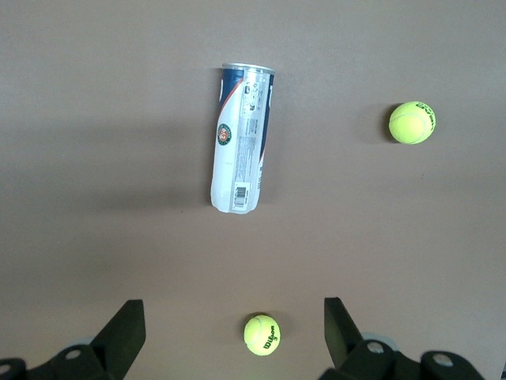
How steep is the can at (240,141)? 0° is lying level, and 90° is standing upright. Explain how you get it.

Ends: lower (229,212); upper (251,64)
Axis, upper to lower (right, down, forward): x=-0.16, y=0.94, z=0.29
Up: x=0.12, y=0.29, z=-0.95
Result: 1 degree

